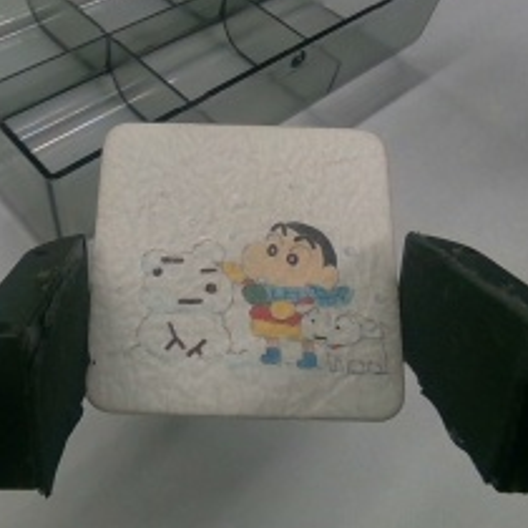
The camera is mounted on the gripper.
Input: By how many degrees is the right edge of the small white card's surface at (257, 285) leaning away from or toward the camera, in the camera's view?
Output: 7° away
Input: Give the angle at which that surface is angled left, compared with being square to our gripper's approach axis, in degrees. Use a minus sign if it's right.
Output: 0
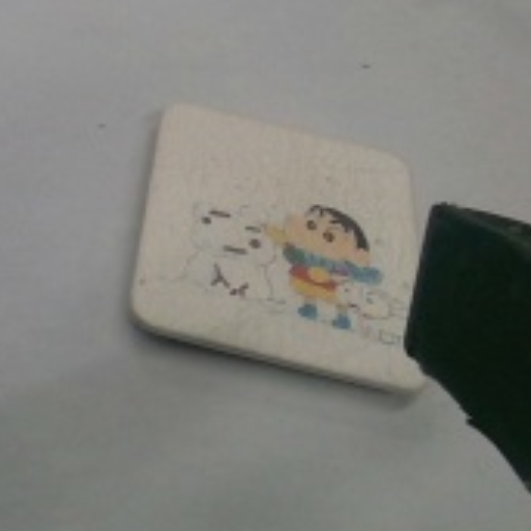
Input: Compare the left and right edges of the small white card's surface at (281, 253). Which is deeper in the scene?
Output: right
